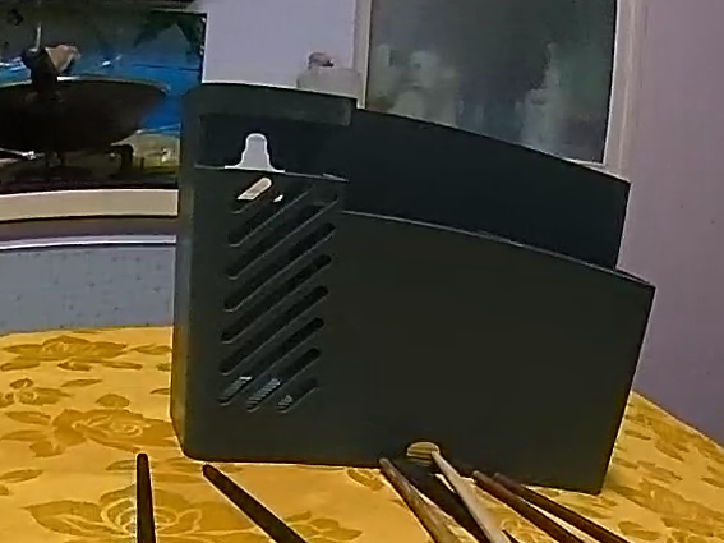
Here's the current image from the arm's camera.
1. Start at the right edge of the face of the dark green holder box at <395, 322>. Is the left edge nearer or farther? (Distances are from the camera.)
Nearer.
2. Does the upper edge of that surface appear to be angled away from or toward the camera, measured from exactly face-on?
Toward.
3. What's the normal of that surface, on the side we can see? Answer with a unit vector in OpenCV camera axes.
(0.29, 0.17, -0.94)
